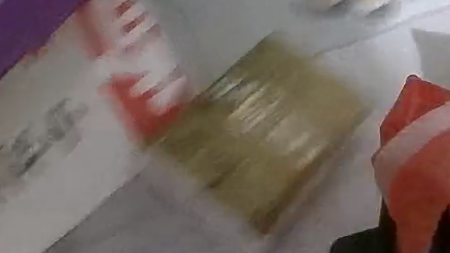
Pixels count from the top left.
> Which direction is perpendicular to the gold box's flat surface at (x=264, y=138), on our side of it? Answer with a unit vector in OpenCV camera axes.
(0.00, -0.48, -0.88)
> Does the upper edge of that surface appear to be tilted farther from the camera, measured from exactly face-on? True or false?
true
